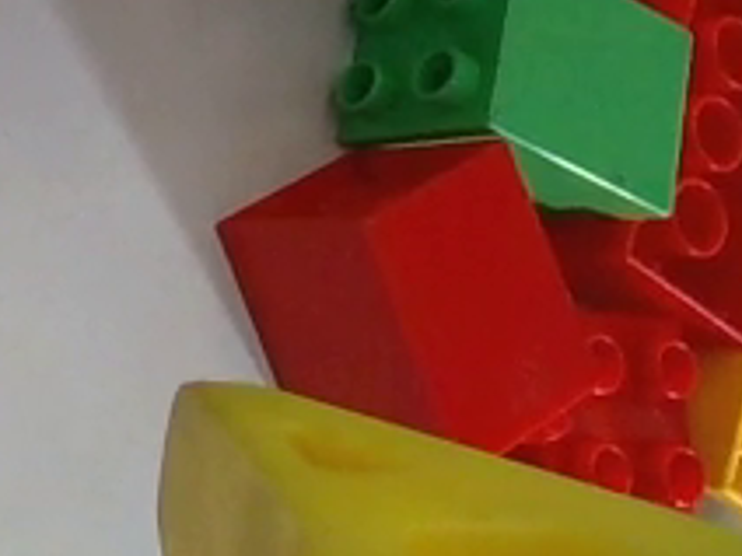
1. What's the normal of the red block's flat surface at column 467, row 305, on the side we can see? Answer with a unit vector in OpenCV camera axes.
x=0.68, y=-0.02, z=-0.73
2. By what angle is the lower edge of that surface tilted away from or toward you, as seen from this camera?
1 degree toward.
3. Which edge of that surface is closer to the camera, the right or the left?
Left.
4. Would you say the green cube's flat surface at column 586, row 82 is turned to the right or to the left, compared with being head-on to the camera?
Right.
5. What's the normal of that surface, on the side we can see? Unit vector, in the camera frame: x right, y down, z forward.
x=0.68, y=-0.02, z=-0.73
